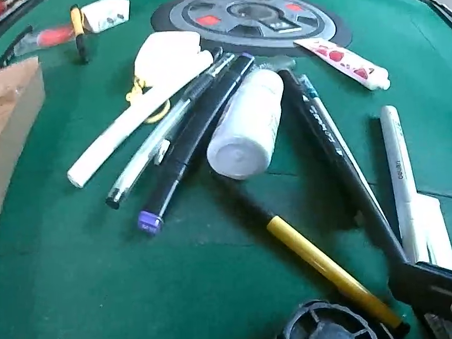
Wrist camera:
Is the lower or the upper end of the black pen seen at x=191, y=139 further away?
Upper.
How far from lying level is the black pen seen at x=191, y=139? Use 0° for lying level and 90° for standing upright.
6°.
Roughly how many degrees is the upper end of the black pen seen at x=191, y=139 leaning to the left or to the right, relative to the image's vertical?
Right by 30°.
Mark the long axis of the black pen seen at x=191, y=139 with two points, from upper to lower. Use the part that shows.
x=248, y=53 and x=145, y=231
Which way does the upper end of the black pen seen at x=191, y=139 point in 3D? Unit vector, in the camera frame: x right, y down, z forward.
(0.32, -0.76, 0.57)
